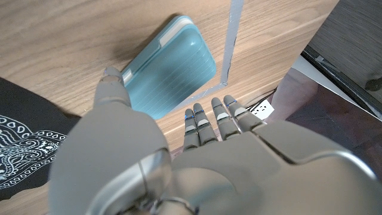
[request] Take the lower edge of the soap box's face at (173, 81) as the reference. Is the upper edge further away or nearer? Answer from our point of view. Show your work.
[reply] Normal (right, down, forward): [0.37, 0.77, -0.52]
Result: Nearer
